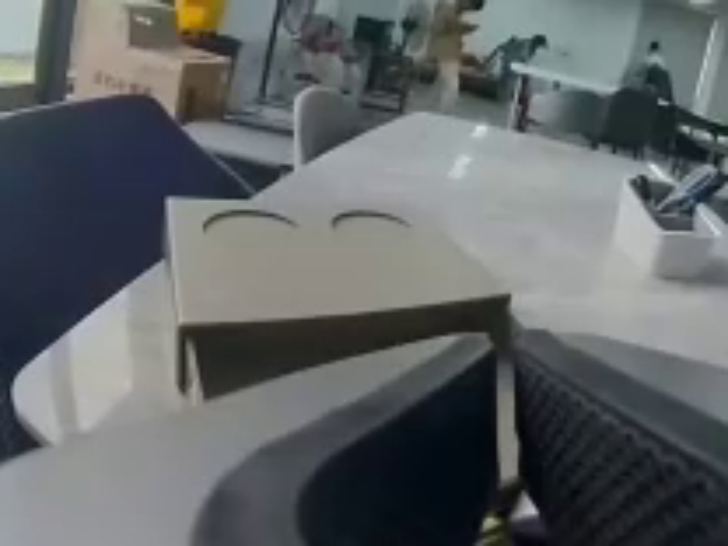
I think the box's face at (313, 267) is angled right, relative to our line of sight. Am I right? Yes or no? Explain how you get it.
Normal (right, down, forward): [0.15, -0.87, -0.48]
Result: yes
